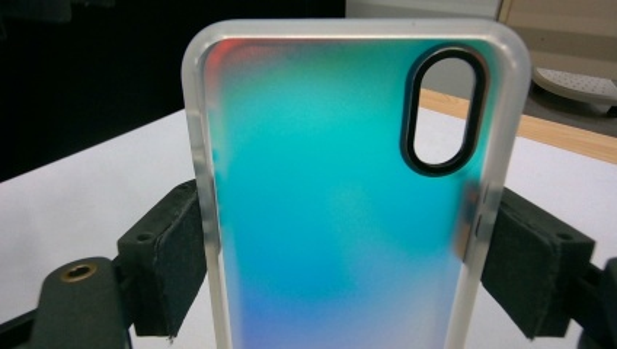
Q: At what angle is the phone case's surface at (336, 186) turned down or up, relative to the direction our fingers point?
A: down by 7°
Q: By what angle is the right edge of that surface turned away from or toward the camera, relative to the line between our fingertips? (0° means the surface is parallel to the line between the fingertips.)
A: toward by 2°
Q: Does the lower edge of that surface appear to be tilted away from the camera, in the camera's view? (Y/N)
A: Y
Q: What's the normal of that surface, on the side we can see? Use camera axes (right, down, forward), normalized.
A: x=-0.02, y=0.41, z=-0.91
